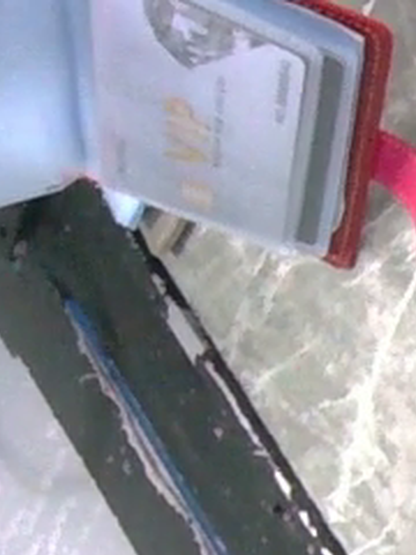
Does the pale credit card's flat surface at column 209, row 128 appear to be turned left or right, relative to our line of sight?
left
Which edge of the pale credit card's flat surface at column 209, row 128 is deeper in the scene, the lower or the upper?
the lower edge
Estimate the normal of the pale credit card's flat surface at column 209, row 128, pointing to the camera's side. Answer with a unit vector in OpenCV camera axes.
(-0.37, 0.62, -0.69)
